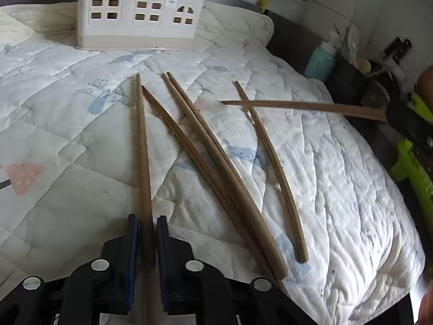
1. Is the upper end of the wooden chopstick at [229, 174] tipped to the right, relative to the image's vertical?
Nope
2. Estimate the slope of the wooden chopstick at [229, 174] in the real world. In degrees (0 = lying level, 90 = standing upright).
1°
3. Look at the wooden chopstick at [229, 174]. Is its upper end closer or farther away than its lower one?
Farther away
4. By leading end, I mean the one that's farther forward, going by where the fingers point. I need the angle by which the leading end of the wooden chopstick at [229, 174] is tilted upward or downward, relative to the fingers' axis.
Up by 36°
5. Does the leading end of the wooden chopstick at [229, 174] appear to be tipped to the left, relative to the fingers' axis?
Yep
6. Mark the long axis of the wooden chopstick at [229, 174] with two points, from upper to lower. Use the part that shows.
[163, 74] and [282, 279]
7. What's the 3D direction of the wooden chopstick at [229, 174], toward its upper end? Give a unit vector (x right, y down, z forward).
(-0.45, -0.74, 0.50)
